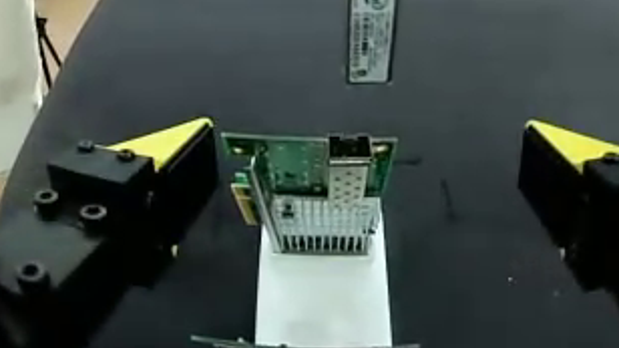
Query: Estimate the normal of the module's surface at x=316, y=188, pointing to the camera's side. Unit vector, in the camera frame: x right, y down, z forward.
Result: (-0.06, 0.85, -0.52)
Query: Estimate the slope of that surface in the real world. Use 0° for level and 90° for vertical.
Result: 86 degrees.
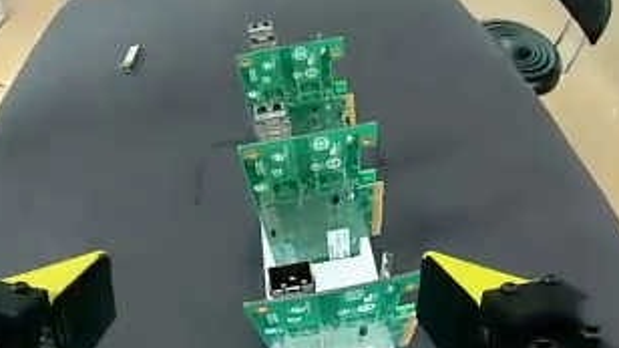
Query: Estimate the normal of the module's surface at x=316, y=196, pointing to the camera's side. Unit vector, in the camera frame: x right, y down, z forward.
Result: (0.12, 0.75, -0.65)
